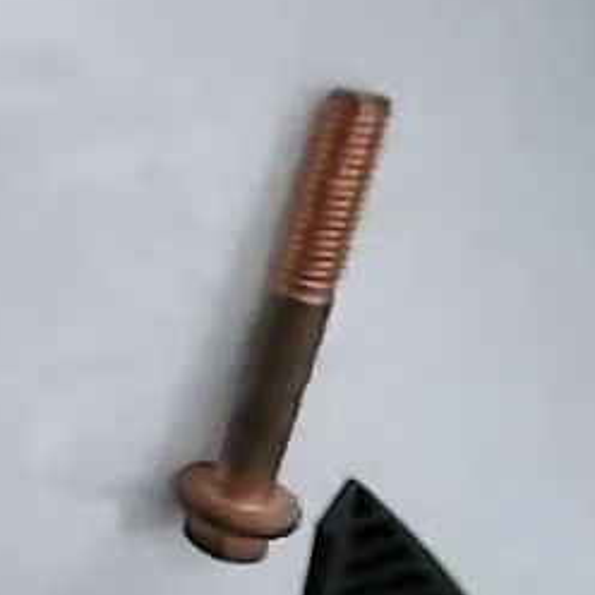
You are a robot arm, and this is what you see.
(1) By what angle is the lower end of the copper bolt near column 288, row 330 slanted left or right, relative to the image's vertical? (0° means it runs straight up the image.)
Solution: 16° left
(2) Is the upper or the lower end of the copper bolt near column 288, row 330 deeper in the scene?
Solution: lower
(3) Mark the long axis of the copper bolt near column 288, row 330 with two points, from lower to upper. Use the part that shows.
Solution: column 222, row 560 and column 357, row 91
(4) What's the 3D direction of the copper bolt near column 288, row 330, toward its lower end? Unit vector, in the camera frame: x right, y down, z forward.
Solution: x=-0.24, y=0.92, z=0.29
